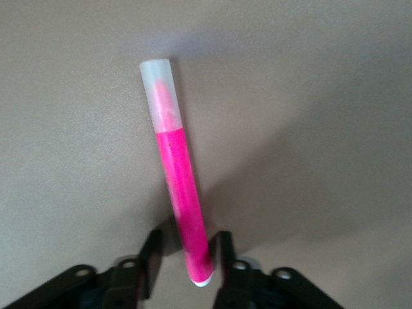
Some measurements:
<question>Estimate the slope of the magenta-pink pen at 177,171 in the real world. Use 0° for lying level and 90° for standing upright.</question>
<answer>3°.</answer>
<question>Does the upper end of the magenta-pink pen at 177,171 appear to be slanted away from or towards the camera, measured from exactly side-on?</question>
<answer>Towards the camera.</answer>
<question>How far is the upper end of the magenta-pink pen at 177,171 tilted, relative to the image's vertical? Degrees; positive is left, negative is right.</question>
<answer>13</answer>
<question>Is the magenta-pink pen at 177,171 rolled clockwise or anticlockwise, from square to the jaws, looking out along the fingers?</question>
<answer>Anticlockwise.</answer>
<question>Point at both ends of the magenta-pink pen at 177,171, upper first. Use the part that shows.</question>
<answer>153,59 and 203,286</answer>
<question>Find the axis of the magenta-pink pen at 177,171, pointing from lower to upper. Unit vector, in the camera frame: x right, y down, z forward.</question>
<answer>(-0.19, -0.96, -0.19)</answer>
